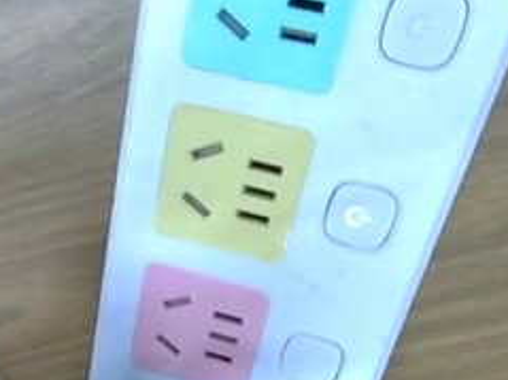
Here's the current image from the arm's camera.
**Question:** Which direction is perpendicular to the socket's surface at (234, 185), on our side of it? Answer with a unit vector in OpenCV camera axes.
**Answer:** x=-0.17, y=0.35, z=-0.92

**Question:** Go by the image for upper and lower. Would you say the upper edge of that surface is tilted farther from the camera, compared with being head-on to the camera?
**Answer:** no

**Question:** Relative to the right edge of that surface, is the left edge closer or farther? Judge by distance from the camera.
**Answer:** farther

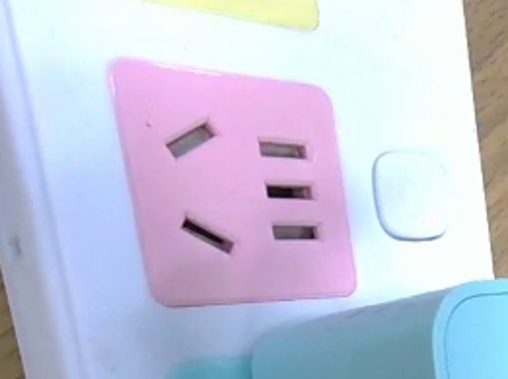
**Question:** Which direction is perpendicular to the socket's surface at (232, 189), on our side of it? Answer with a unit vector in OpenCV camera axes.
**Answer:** x=0.37, y=-0.22, z=-0.90

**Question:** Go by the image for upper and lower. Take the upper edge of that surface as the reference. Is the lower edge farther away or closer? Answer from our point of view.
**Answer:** closer

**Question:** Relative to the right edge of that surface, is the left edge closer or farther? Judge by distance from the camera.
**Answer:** closer

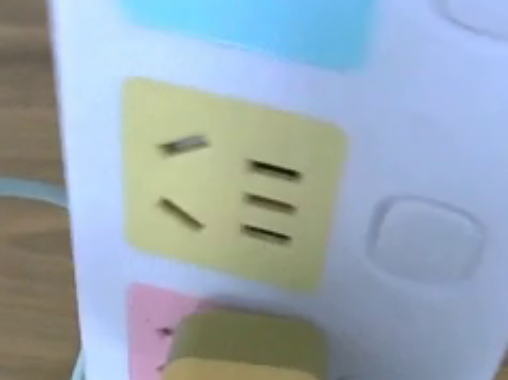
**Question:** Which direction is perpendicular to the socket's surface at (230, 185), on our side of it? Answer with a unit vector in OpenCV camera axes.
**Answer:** x=-0.27, y=0.58, z=-0.77

